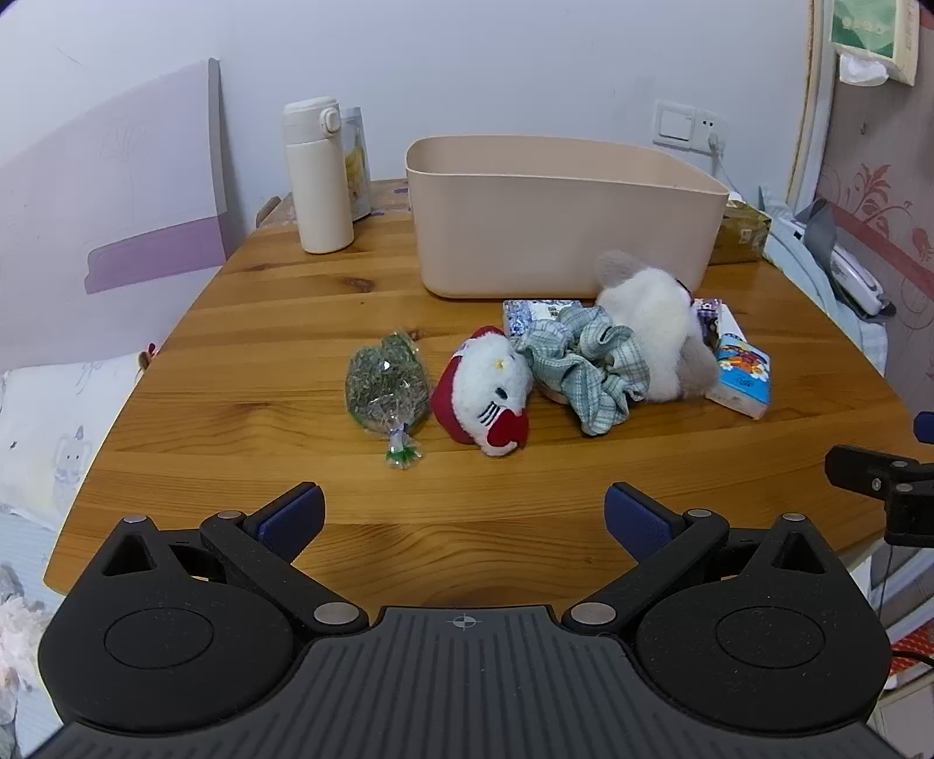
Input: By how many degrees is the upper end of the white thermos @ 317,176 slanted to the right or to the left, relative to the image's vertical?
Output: 6° left
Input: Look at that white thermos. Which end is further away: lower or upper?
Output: lower
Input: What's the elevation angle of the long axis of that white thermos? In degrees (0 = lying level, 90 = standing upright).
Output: 87°
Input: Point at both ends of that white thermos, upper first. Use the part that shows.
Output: 311,99 and 326,253
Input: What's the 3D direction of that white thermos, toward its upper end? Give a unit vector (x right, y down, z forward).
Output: [0.04, -0.73, -0.68]
